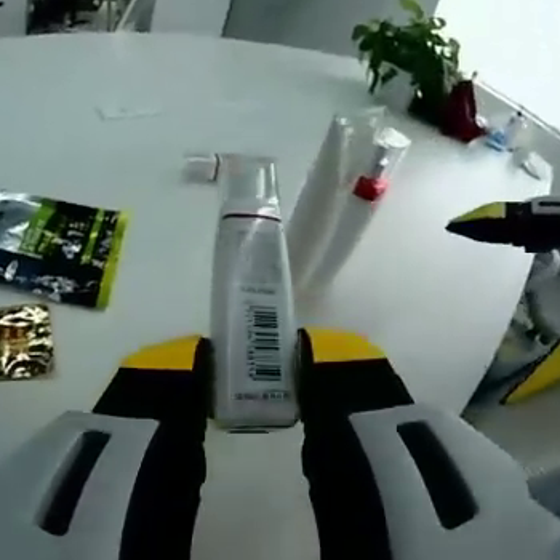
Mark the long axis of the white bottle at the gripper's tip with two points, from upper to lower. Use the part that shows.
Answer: (248, 155) and (257, 427)
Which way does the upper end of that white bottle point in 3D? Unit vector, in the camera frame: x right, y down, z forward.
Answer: x=-0.08, y=-0.86, z=0.50
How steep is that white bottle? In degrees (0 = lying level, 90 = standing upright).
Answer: 8 degrees
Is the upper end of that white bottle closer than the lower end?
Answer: Nope
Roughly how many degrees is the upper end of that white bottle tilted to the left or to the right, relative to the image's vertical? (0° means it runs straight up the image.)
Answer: Left by 2 degrees
